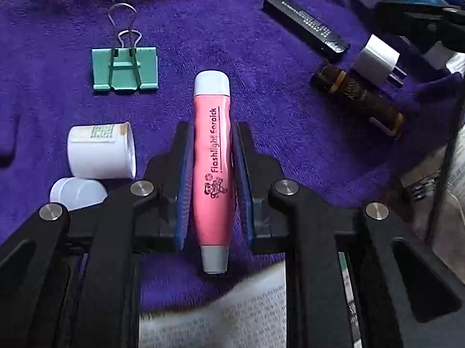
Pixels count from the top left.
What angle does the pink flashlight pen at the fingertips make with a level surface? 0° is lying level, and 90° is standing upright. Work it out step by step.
Ends: lower <216, 274>; upper <209, 70>
Axis, upper to lower (right, down, forward): (0.06, 0.98, -0.17)
Up: (0.16, -0.31, -0.94)
Result: 8 degrees.
